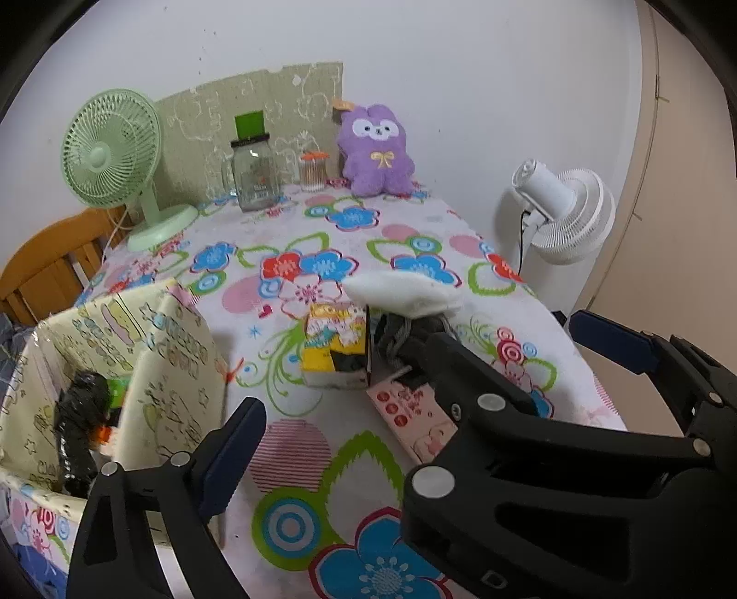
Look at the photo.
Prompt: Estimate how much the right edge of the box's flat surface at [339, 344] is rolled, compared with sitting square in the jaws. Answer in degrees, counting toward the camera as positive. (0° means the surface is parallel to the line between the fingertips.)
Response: -6

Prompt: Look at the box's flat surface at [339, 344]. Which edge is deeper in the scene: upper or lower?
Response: The upper edge.

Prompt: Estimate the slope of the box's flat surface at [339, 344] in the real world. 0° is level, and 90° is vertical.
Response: 7 deg.

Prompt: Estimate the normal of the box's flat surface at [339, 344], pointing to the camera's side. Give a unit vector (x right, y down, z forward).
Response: (0.11, -0.75, -0.66)

